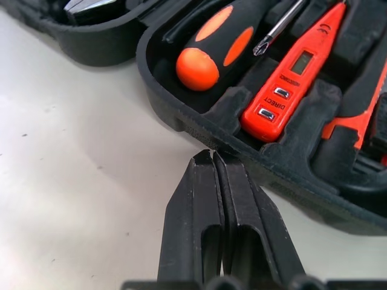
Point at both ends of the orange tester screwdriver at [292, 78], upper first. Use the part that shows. [342, 3] and [253, 136]
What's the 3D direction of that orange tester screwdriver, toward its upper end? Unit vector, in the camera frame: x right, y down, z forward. (0.57, -0.73, 0.37)
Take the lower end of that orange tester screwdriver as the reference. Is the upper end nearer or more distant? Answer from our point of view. More distant
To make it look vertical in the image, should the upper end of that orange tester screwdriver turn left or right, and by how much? Turn it 34 degrees left
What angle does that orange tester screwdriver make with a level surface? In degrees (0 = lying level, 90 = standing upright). 0 degrees
